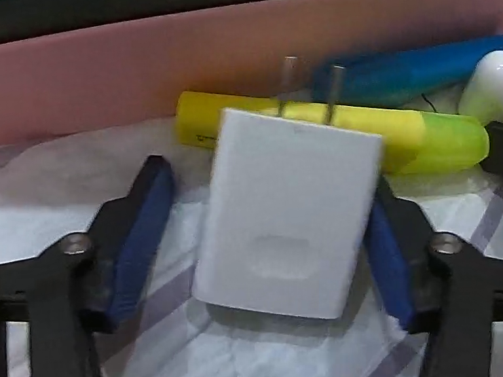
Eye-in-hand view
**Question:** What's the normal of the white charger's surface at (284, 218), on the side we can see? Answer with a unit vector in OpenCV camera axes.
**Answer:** (0.02, 0.21, -0.98)

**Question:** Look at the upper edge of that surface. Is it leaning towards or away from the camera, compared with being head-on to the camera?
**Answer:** Towards.

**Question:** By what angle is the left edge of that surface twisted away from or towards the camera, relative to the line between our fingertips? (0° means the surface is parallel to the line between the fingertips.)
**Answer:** 1 degree towards.

